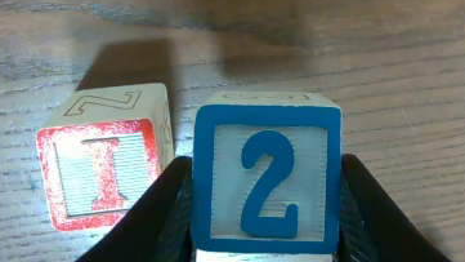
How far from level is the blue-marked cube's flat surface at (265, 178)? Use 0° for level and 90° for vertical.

16 deg

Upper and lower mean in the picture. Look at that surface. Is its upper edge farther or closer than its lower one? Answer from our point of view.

closer

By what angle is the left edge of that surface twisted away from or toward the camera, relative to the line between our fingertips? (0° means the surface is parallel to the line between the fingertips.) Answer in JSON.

{"direction": "toward", "degrees": 1}

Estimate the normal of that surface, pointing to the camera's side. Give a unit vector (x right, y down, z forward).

x=-0.05, y=0.16, z=-0.99

